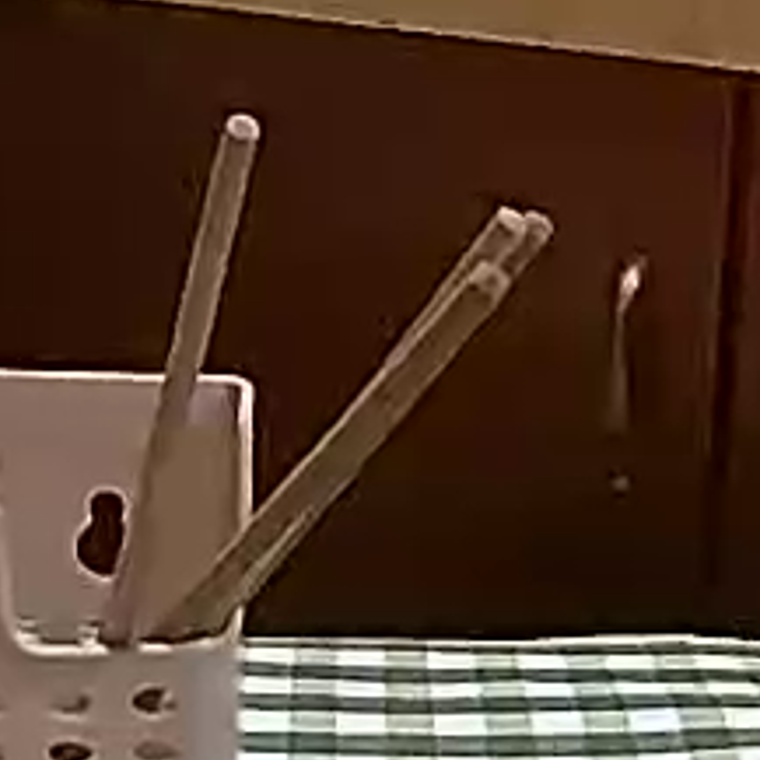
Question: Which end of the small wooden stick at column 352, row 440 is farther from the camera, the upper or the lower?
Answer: lower

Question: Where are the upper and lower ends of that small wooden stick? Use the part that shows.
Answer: column 538, row 215 and column 162, row 662

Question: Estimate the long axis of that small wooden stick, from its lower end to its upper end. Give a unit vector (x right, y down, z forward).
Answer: (0.49, -0.60, -0.63)

